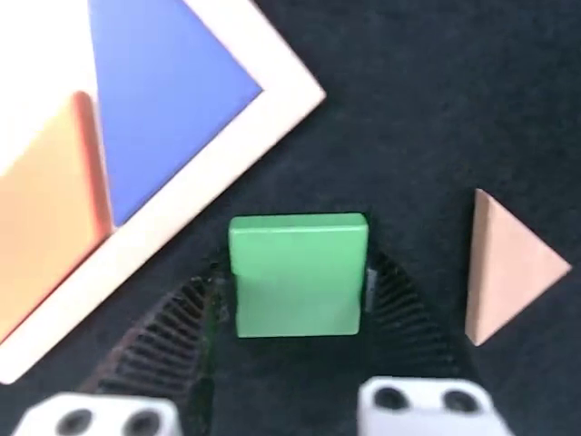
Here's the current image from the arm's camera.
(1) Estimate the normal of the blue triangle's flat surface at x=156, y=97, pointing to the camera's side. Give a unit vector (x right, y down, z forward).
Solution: x=0.01, y=0.37, z=-0.93
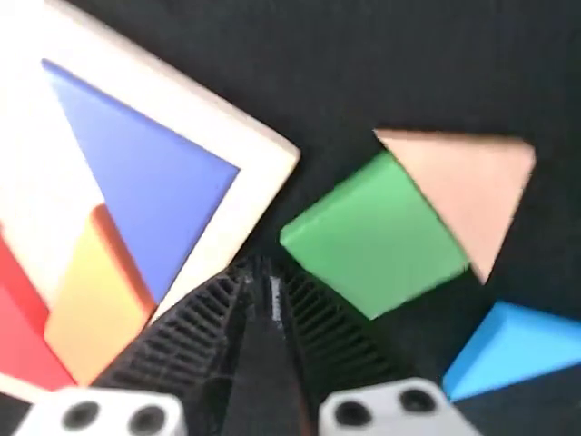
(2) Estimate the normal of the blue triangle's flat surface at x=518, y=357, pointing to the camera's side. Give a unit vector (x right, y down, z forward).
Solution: x=0.00, y=0.47, z=-0.88
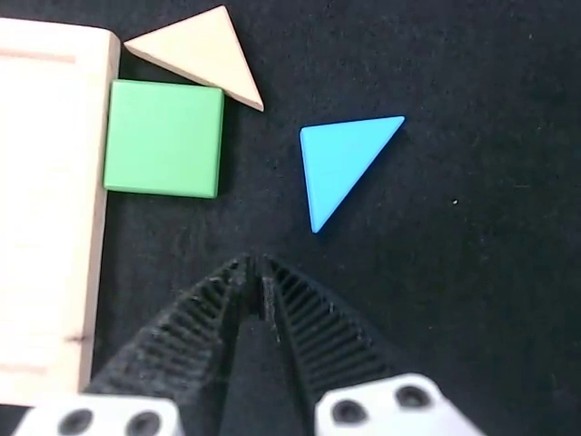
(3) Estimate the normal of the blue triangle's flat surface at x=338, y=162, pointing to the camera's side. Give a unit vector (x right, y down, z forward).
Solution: x=0.09, y=0.03, z=-1.00
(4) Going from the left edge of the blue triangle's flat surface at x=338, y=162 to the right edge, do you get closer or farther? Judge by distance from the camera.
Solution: farther
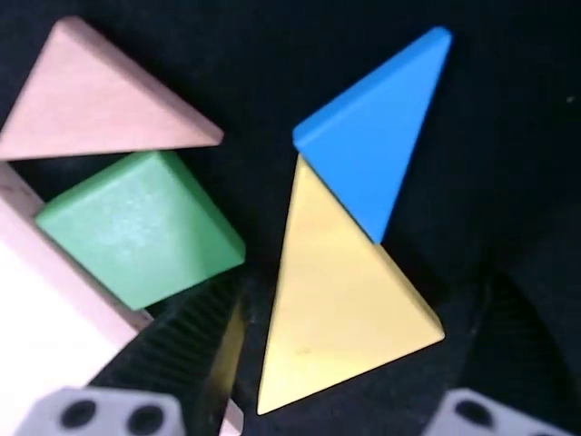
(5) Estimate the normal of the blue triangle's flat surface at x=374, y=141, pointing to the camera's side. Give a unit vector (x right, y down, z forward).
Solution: x=0.04, y=0.60, z=-0.80
